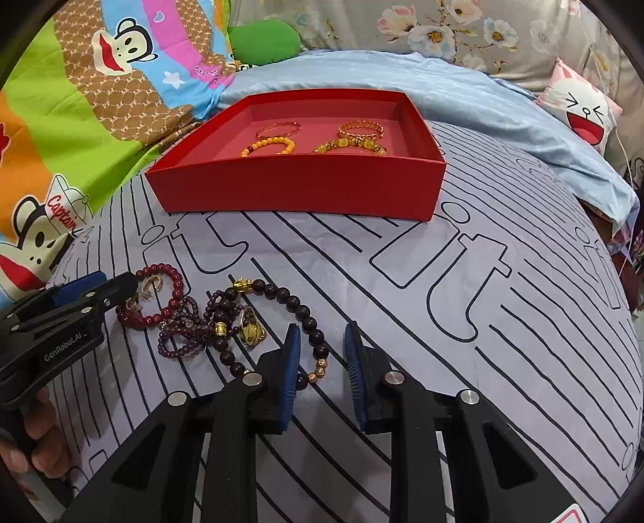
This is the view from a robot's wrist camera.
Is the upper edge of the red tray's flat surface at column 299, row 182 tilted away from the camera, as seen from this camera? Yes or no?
no
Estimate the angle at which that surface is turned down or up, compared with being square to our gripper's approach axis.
down by 40 degrees
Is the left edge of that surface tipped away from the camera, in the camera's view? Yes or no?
yes
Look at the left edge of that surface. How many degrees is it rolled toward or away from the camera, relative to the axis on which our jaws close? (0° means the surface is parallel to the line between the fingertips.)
away from the camera by 9 degrees
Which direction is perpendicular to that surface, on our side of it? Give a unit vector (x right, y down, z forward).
(-0.16, 0.79, -0.60)
